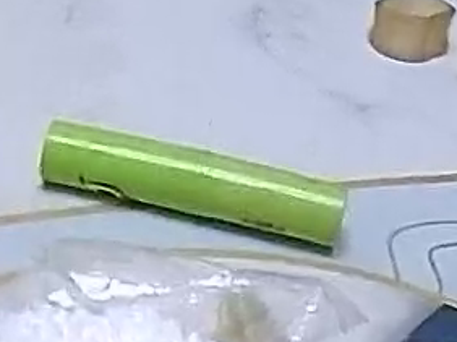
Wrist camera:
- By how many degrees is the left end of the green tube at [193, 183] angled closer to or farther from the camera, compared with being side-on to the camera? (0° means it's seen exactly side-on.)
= 5 deg farther
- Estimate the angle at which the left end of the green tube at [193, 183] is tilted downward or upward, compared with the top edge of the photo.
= 14 deg up
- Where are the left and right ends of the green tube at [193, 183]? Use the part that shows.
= [42, 147] and [342, 221]
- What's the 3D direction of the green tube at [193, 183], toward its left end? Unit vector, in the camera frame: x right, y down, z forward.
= [-0.97, -0.25, 0.06]
